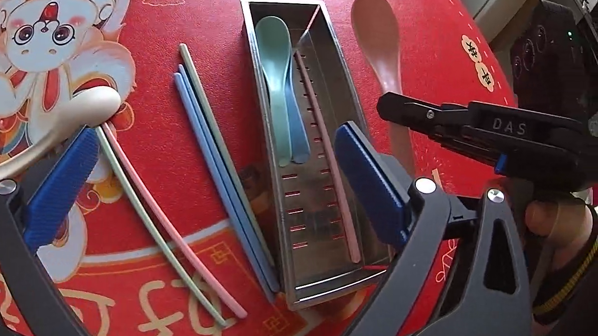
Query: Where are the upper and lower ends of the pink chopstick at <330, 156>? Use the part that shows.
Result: <295, 50> and <356, 263>
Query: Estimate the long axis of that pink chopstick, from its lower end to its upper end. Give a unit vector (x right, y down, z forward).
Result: (-0.25, -0.95, 0.18)
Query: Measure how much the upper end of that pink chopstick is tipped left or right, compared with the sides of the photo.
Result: 16 degrees left
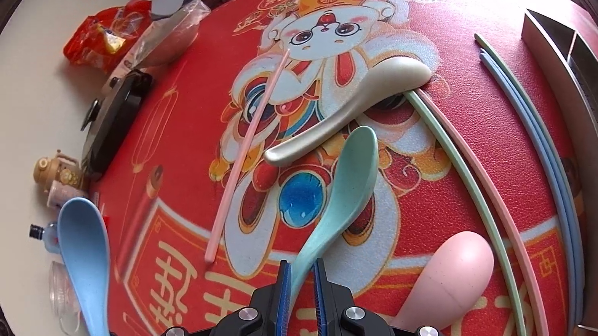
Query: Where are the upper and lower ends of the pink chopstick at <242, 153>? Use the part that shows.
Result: <288, 49> and <208, 263>
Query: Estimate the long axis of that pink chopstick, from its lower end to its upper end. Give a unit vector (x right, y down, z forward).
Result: (0.26, -0.90, 0.34)
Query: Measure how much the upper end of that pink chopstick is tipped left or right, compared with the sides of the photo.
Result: 21 degrees right
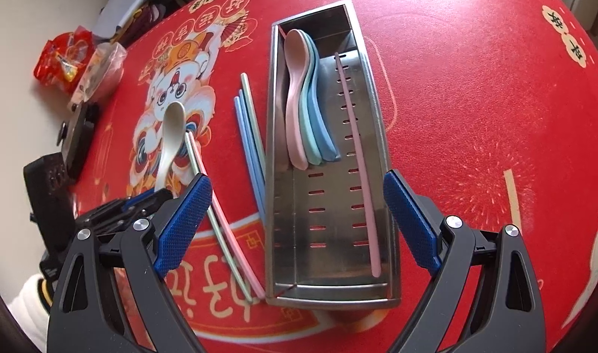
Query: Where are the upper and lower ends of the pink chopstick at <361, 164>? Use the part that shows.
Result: <336, 52> and <377, 277>
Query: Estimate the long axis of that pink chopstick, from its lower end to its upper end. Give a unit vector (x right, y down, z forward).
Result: (-0.09, -0.97, 0.25)
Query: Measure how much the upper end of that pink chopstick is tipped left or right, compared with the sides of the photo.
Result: 10 degrees left
